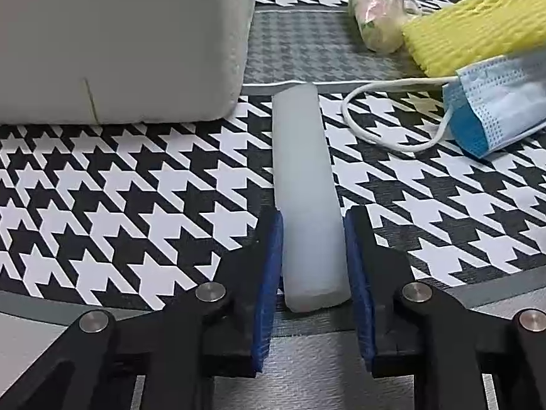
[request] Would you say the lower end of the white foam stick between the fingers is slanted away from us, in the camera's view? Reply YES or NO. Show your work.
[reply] Ends: lower (321,309); upper (292,85)
Axis, upper to lower (right, down, forward): (0.04, 0.77, -0.64)
Result: NO
